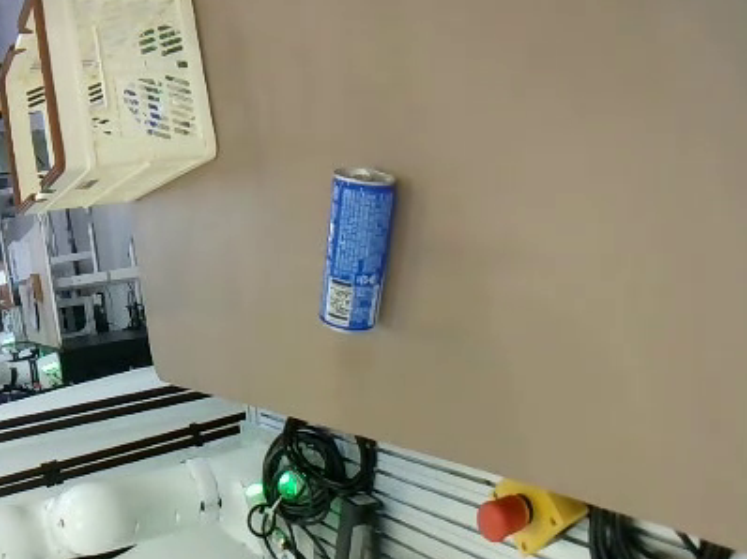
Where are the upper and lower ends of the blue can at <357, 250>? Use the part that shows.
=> <366, 168> and <347, 331>
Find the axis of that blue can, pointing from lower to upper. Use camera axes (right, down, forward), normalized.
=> (0.14, -0.93, -0.33)
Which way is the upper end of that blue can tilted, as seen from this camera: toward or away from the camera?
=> toward
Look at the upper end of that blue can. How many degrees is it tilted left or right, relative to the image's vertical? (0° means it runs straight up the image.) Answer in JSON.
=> {"direction": "right", "degrees": 7}
